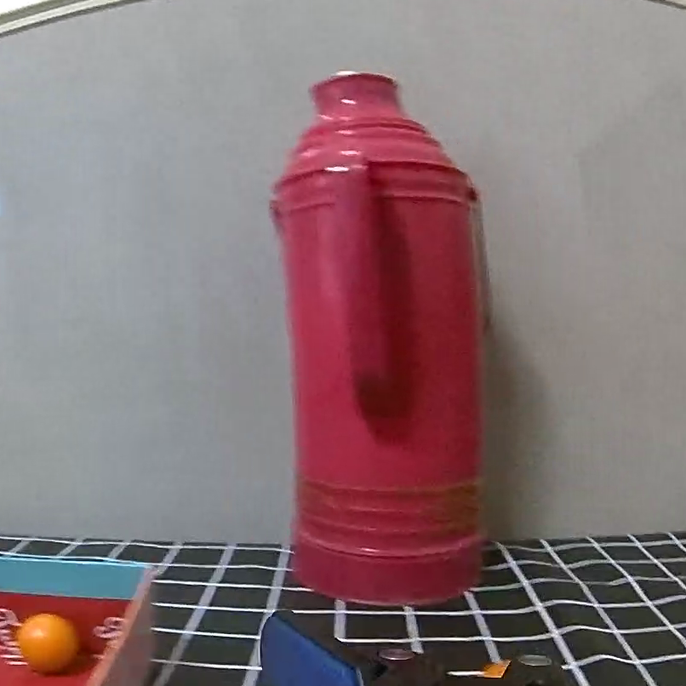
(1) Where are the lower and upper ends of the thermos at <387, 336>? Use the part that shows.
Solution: <378, 605> and <356, 70>
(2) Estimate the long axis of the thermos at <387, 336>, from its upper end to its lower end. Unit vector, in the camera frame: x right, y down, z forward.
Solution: [0.02, 1.00, 0.04]
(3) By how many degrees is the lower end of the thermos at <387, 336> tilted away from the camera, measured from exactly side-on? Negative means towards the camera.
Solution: 2
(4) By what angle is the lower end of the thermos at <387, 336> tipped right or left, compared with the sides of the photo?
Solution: right by 2 deg
